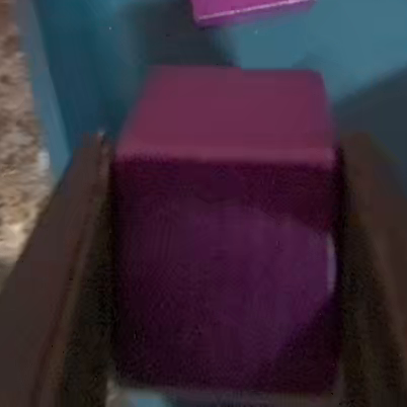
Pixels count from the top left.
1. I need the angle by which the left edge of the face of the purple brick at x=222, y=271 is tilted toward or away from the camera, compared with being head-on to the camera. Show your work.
Normal (right, down, forward): (-0.09, 0.44, -0.89)
Result: 4 degrees away
